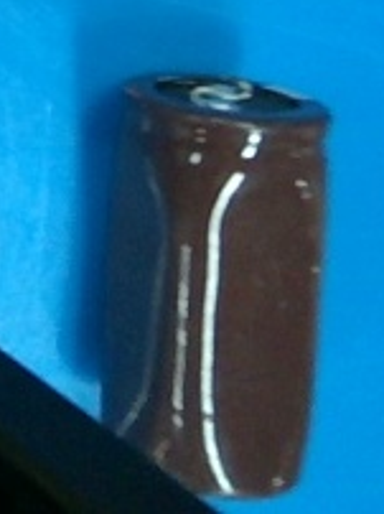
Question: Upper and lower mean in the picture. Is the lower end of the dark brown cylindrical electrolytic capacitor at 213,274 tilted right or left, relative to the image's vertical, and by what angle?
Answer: 3° left

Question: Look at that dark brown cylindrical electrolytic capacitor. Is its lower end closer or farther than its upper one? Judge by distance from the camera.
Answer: Farther

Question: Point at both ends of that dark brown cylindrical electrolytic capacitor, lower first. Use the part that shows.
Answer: 202,493 and 223,76

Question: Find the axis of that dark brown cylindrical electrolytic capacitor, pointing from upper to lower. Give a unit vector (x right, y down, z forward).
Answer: [-0.11, 0.93, 0.35]

